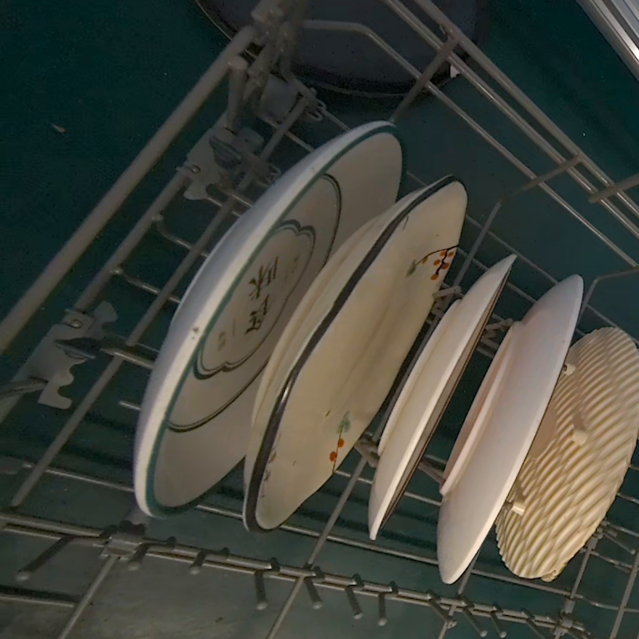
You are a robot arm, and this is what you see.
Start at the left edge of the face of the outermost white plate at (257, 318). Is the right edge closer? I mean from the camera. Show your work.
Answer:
Normal (right, down, forward): x=0.86, y=0.43, z=-0.28
Result: No.
